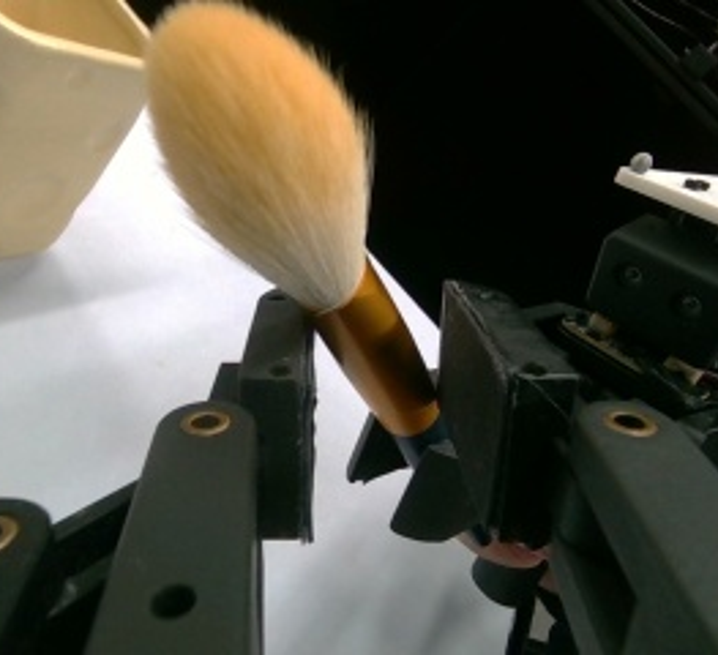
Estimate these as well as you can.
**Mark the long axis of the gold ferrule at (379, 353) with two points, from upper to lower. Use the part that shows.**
(338, 276) and (421, 432)

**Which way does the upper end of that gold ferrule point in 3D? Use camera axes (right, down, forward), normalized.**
[-0.40, -0.75, -0.52]

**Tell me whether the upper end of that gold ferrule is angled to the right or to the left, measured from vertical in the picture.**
Left

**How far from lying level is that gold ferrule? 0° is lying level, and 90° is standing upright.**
25 degrees

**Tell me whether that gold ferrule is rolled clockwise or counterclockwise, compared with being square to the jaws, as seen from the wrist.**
CCW

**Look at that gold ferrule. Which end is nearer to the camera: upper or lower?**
Upper

